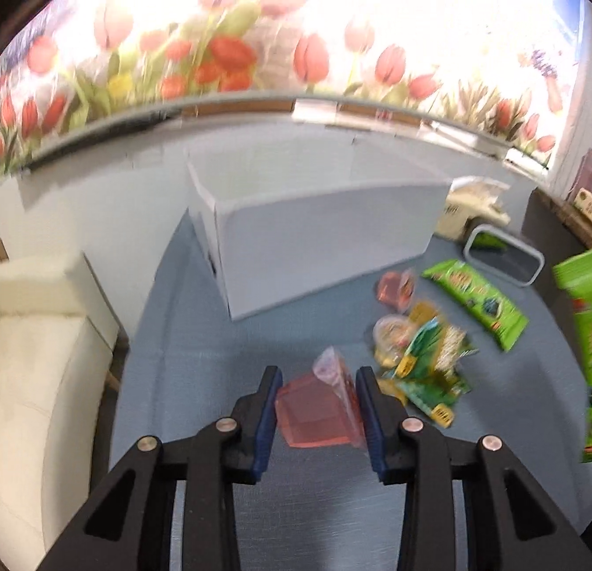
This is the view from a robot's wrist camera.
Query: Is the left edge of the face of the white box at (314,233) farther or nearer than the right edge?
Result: Nearer.
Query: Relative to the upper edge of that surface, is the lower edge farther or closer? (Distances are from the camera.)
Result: Farther.
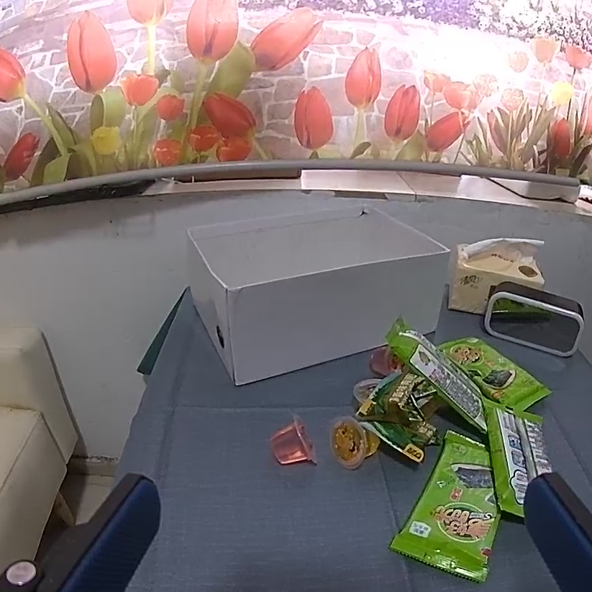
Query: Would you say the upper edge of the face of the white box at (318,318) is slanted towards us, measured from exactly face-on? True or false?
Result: True.
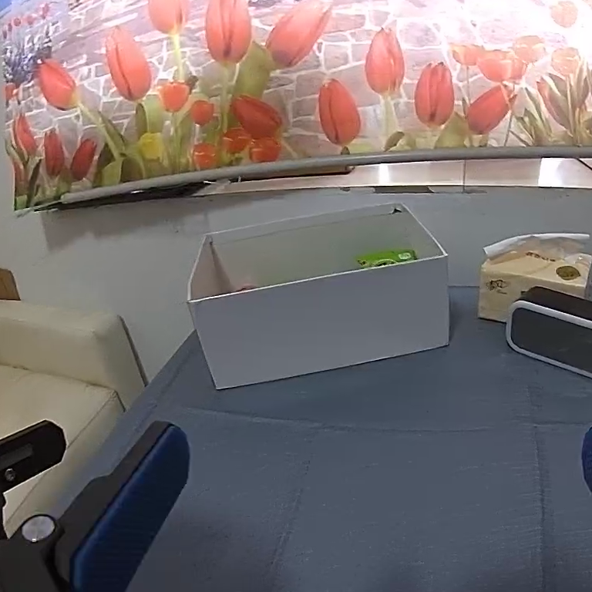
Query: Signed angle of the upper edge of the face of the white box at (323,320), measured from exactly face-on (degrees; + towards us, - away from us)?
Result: 31
